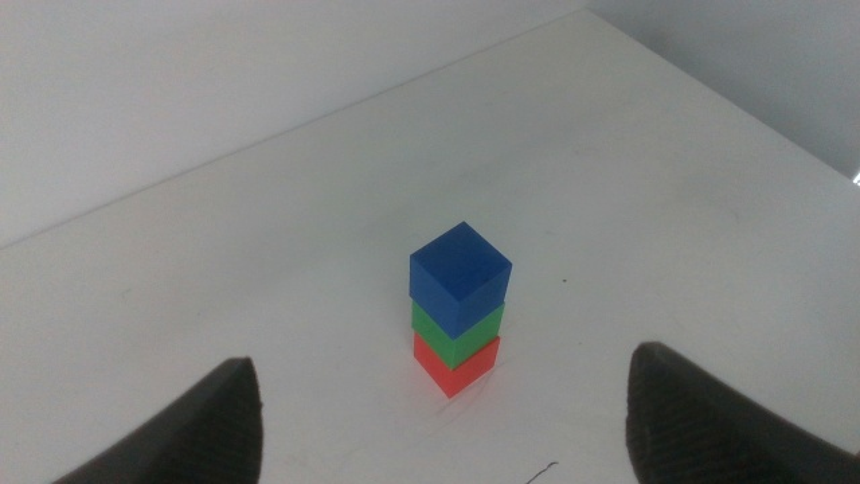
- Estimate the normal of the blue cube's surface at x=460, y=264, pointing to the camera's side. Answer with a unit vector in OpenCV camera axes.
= x=0.01, y=-0.58, z=-0.81
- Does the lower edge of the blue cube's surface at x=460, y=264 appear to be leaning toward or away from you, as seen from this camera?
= toward
